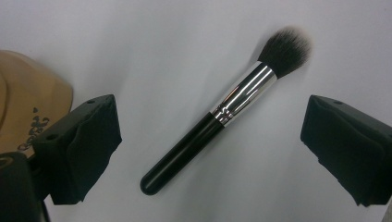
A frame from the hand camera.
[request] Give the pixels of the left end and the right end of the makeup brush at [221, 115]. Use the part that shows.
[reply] [143, 191] and [304, 34]
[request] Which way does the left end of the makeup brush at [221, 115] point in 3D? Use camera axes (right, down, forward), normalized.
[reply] (-0.70, 0.70, 0.10)
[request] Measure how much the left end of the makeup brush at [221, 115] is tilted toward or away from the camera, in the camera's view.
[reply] 2° away from the camera
